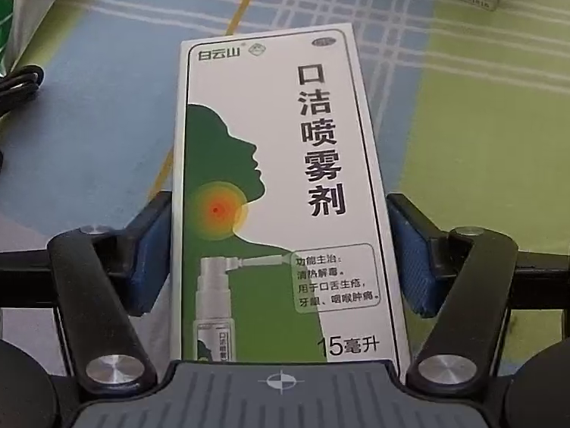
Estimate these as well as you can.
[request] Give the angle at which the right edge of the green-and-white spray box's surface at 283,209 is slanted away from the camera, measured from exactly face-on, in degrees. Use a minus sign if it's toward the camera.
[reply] -6
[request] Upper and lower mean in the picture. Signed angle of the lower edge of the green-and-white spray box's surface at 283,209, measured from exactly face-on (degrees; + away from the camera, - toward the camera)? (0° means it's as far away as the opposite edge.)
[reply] -24
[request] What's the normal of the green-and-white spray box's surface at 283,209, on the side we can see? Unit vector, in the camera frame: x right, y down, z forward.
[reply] [-0.10, -0.40, -0.91]
